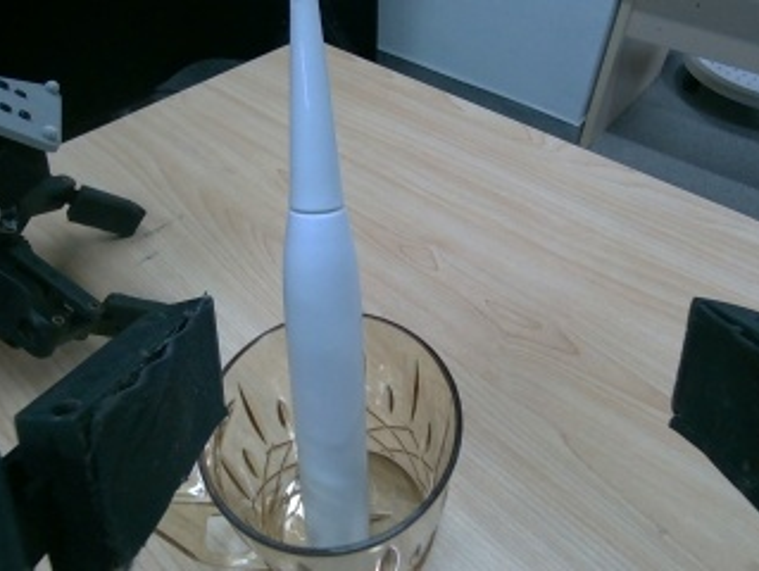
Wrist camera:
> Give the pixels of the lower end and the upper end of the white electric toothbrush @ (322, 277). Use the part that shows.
(338, 545) and (306, 1)
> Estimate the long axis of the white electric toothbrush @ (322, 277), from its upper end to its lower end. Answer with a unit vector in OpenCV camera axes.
[0.02, 0.94, 0.35]
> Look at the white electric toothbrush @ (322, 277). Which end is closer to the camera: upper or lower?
upper
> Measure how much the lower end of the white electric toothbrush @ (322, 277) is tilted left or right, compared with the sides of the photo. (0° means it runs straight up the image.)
right by 3 degrees
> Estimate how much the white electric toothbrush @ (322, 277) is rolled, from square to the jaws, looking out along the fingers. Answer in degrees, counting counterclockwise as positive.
0
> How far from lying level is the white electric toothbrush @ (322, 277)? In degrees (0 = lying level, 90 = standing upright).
61 degrees
